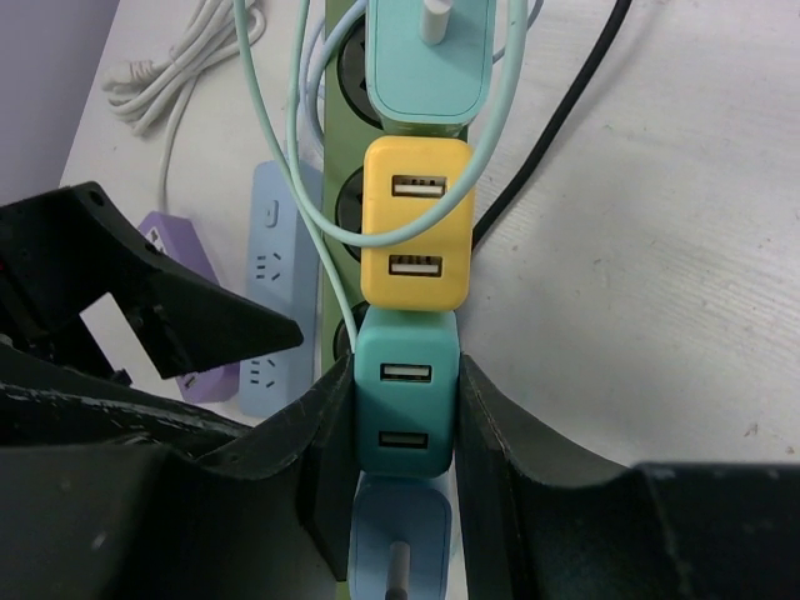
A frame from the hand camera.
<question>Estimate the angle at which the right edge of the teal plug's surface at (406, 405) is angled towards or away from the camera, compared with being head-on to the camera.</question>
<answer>towards by 1°</answer>
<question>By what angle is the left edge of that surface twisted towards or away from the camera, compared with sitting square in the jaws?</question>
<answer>0°</answer>
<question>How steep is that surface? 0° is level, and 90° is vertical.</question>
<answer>32°</answer>
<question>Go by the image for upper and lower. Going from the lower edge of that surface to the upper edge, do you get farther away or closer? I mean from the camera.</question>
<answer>closer</answer>
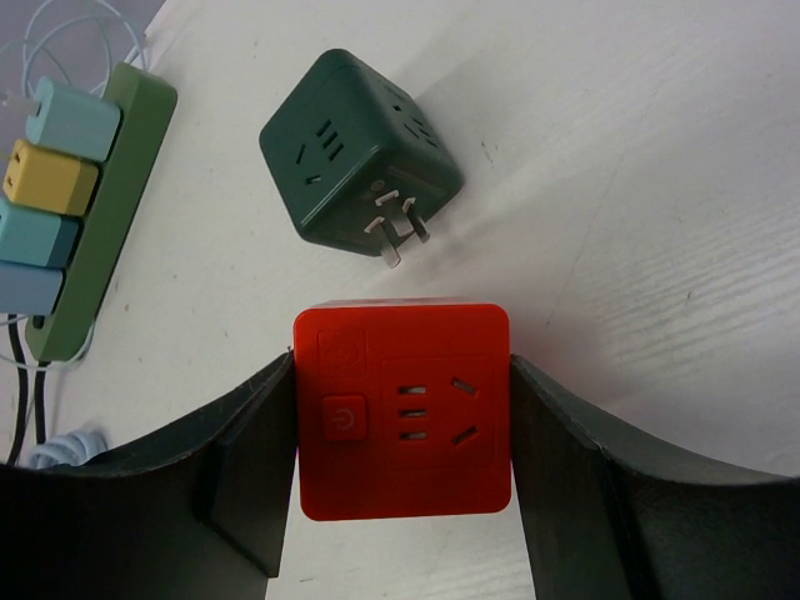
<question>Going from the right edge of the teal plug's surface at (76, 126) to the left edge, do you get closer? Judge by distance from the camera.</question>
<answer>yep</answer>
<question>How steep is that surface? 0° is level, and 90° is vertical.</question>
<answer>90°</answer>
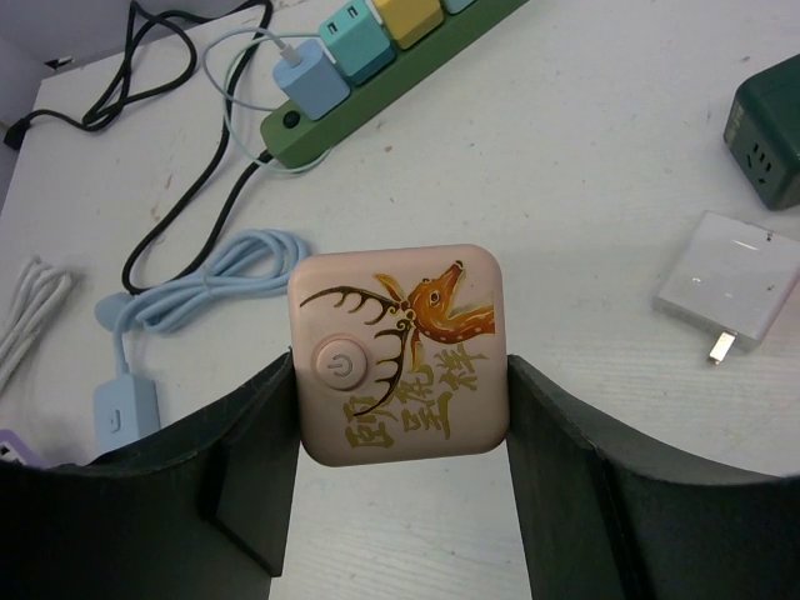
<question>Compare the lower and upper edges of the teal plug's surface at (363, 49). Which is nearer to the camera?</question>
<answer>upper</answer>
